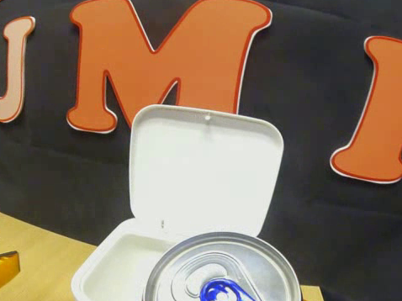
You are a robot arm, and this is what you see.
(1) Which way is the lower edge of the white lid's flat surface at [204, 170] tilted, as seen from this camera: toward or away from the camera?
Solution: away from the camera
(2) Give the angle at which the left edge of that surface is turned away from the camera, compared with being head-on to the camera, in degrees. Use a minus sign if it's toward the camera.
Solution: 12
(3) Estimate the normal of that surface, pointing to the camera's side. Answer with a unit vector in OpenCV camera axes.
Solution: x=-0.21, y=0.23, z=-0.95
